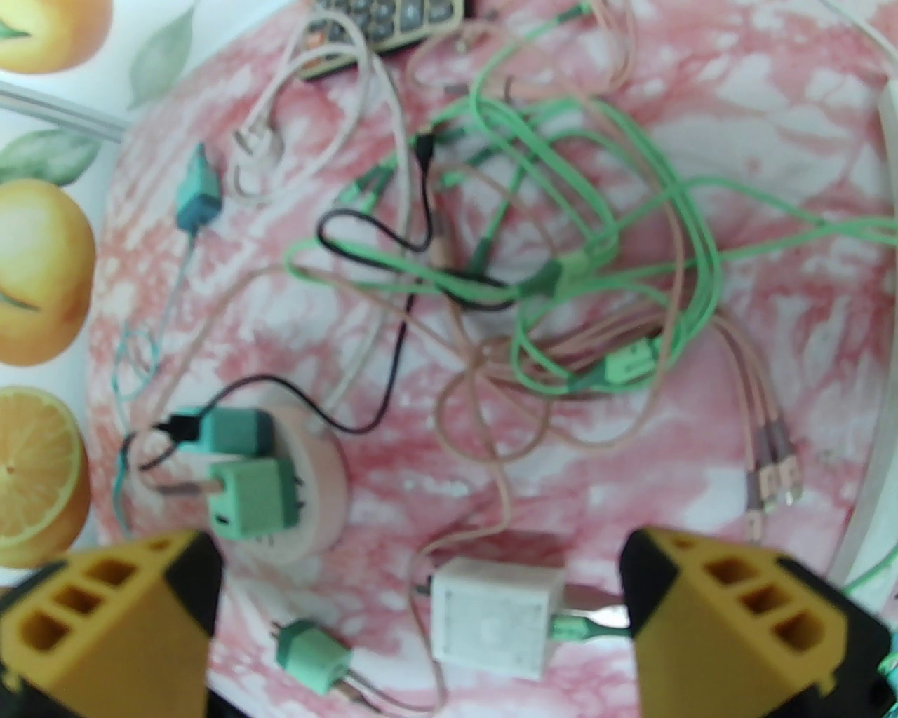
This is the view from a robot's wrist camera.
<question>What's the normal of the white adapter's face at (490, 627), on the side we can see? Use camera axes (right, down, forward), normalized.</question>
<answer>x=-0.46, y=-0.06, z=-0.88</answer>
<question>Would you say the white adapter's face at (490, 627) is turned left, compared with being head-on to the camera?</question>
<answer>Yes</answer>
